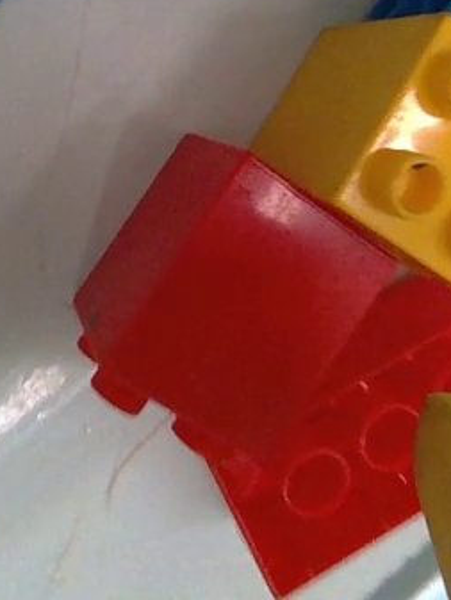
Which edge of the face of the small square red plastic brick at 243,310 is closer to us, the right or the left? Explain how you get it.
Normal (right, down, forward): x=0.30, y=0.30, z=-0.91
Result: Left.
